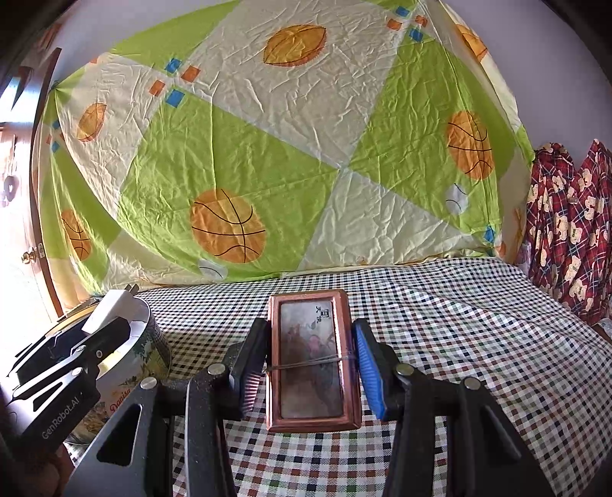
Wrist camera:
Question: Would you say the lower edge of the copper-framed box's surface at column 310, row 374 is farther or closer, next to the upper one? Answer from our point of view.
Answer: Closer

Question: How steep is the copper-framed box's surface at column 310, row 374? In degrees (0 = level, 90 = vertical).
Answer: 35°

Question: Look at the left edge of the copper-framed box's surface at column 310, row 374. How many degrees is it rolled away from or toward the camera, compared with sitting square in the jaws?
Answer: Away from the camera by 7°

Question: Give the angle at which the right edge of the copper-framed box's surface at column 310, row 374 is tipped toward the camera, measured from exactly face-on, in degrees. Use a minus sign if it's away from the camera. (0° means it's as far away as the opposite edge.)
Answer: 7

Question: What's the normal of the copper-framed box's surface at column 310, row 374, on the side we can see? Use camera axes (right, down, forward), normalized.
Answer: x=-0.13, y=-0.64, z=-0.76

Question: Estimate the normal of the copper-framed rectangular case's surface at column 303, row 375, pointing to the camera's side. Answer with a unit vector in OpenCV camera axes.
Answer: x=-0.13, y=-0.63, z=-0.76

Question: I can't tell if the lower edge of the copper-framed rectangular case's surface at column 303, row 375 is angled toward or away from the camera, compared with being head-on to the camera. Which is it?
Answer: Toward the camera

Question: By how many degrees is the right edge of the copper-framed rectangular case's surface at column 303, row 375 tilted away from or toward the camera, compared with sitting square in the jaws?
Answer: Toward the camera by 7°

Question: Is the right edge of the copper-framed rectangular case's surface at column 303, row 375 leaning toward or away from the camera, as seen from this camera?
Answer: Toward the camera

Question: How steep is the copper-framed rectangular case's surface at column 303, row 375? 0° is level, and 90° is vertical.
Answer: 35°

